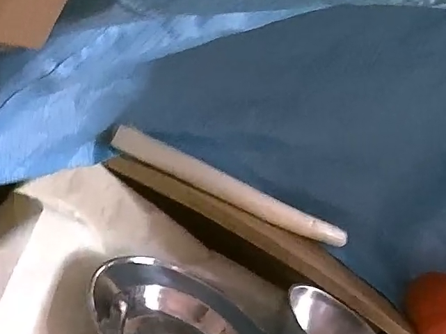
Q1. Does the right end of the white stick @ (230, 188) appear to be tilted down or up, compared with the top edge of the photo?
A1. down

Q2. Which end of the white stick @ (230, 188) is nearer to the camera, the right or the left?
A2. the left end

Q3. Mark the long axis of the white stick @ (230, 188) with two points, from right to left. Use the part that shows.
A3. (342, 248) and (112, 138)

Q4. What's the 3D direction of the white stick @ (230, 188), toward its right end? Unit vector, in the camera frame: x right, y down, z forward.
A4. x=0.85, y=0.40, z=0.35

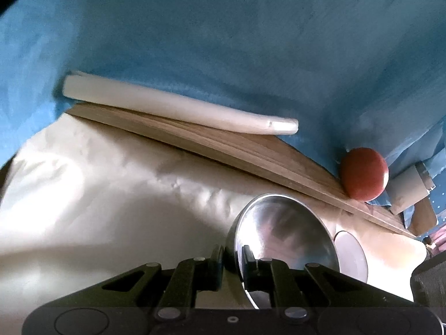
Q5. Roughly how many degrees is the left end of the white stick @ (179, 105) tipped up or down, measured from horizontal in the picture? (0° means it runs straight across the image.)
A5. up by 12 degrees

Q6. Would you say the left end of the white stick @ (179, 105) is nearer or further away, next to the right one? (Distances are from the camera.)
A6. nearer

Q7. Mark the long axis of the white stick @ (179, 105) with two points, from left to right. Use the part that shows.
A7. (62, 88) and (294, 139)

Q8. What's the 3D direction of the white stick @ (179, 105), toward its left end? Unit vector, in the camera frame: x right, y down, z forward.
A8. x=-0.88, y=-0.15, z=-0.45

